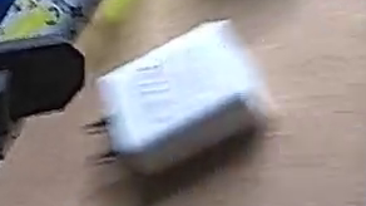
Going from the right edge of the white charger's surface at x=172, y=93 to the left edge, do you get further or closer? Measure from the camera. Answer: Further
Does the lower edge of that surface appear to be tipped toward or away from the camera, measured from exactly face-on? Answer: Toward
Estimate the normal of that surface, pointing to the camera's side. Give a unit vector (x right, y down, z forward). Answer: (-0.40, -0.39, -0.83)
